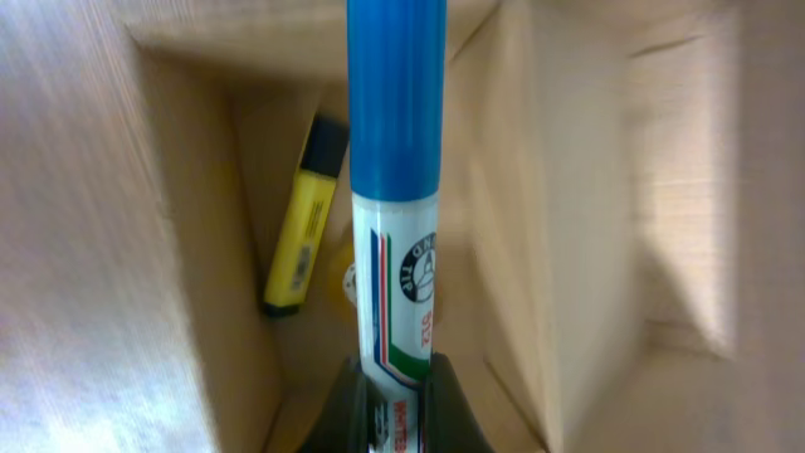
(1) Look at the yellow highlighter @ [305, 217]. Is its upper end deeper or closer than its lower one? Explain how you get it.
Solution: Ends: upper [332, 118]; lower [278, 317]
Axis, lower to upper (right, down, forward): (0.28, -0.96, -0.09)
Result: Closer
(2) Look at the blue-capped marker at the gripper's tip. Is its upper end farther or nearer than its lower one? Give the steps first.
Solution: Ends: upper [395, 0]; lower [395, 451]
Axis, lower to upper (right, down, forward): (0.01, -0.96, -0.27)
Result: Nearer
